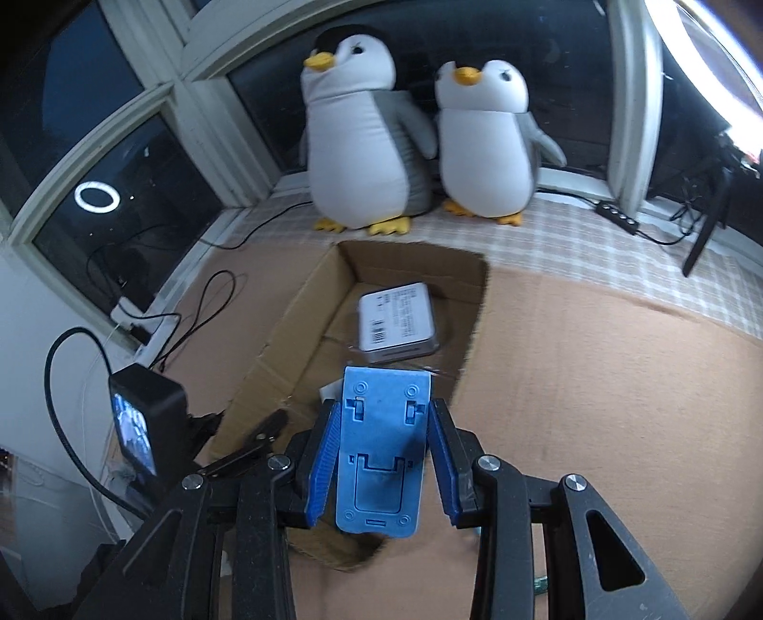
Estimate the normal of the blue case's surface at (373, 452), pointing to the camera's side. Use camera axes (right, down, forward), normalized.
x=-0.13, y=-0.24, z=-0.96
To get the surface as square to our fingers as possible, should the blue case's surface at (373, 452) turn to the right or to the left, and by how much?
turn it 8° to the right
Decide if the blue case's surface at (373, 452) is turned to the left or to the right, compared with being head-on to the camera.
to the left
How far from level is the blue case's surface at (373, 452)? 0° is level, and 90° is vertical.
24°
